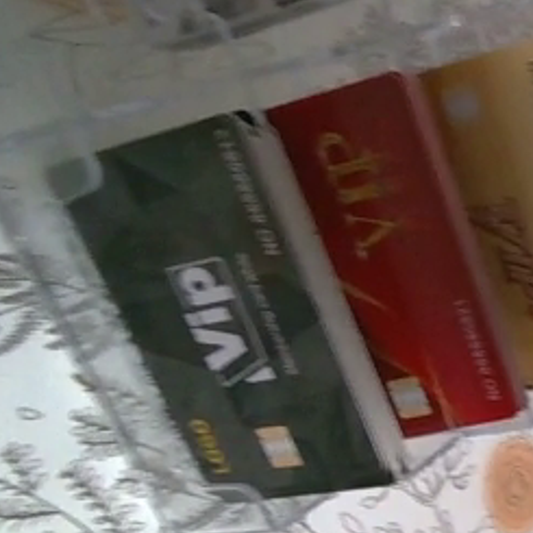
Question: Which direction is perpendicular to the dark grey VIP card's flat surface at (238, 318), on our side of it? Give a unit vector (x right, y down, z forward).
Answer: [-0.55, 0.33, -0.77]

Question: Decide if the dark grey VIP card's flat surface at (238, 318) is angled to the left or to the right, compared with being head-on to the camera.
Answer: Left

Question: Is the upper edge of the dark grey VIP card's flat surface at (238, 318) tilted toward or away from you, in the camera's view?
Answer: Toward

